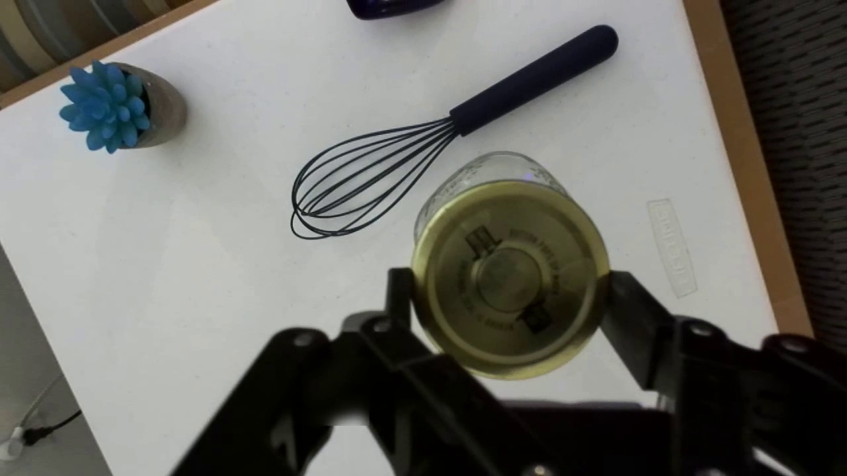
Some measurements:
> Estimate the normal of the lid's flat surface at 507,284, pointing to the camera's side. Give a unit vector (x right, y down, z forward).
x=-0.07, y=0.09, z=-0.99
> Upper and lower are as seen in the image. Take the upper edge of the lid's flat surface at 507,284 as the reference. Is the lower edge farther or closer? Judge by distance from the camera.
Farther
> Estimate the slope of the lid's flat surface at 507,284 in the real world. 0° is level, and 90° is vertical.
7 degrees
